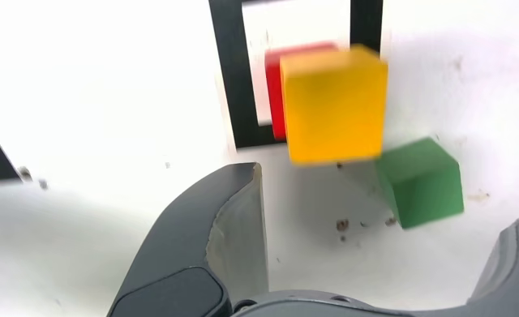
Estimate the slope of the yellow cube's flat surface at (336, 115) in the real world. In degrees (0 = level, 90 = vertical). 5 degrees
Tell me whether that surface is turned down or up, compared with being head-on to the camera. down
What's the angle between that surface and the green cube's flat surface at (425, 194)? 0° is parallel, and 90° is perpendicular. 10 degrees
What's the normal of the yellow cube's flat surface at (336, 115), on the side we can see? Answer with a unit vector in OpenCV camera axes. [-0.02, 0.51, -0.86]
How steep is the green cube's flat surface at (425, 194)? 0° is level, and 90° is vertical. 6 degrees
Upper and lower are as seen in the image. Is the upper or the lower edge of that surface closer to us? upper
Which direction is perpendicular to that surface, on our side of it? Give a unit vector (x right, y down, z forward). [-0.05, 0.35, -0.94]
